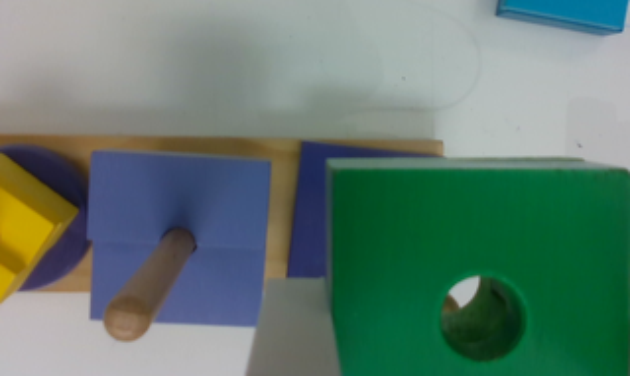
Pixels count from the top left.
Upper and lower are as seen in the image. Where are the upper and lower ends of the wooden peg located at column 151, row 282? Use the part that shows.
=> column 186, row 231 and column 113, row 337
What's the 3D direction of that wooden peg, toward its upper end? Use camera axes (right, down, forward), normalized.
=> (-0.04, -0.17, 0.98)
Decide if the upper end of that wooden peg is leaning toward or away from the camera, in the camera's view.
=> Away.
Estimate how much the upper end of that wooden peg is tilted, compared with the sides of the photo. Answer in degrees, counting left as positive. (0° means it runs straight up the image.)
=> -34
